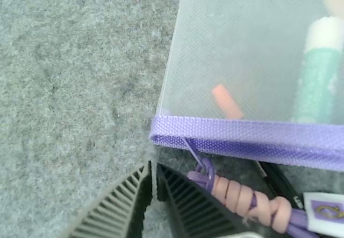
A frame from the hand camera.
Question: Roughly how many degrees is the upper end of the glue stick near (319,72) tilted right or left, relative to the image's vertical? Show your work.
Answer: Ends: upper (326,17); lower (312,123)
Result: right by 8 degrees

